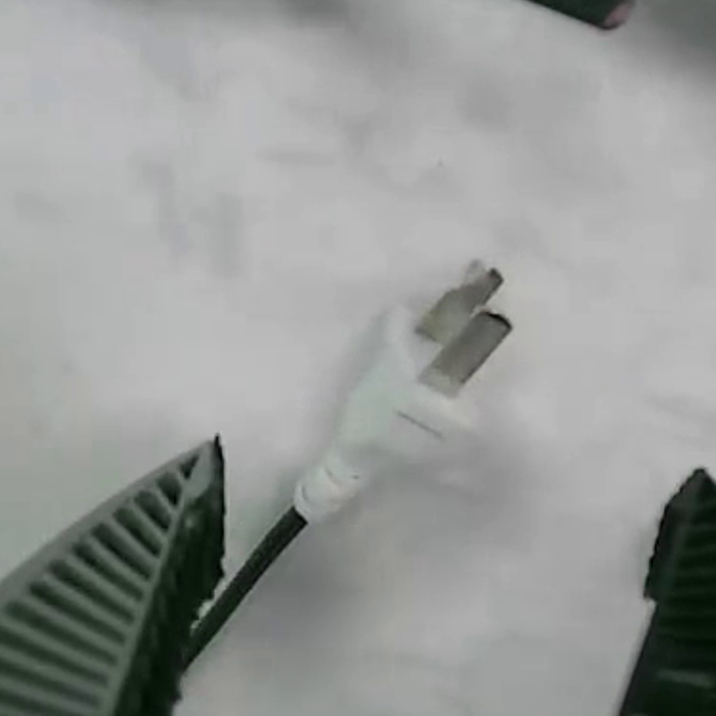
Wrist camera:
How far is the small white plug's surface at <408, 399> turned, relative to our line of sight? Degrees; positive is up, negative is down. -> -26
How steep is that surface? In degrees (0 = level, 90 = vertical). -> 2 degrees.
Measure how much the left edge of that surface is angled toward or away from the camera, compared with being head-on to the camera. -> 4 degrees away from the camera.
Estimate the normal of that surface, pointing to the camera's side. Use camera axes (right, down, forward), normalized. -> (-0.12, 0.39, -0.91)
